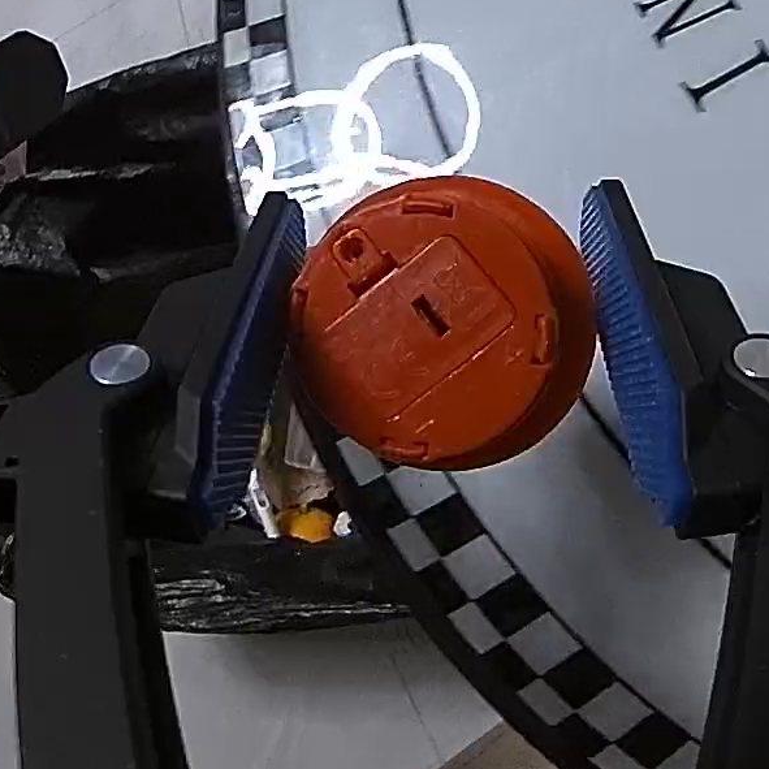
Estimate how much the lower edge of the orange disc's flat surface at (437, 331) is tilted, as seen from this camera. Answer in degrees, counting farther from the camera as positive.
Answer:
2
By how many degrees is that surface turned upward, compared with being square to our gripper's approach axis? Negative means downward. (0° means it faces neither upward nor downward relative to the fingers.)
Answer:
36
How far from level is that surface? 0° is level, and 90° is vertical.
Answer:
11 degrees
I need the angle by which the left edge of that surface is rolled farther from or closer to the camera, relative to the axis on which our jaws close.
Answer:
9 degrees farther
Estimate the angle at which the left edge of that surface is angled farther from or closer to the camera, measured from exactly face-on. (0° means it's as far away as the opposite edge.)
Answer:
10 degrees farther
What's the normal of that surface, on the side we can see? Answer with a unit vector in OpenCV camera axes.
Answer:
(-0.24, 0.09, -0.97)
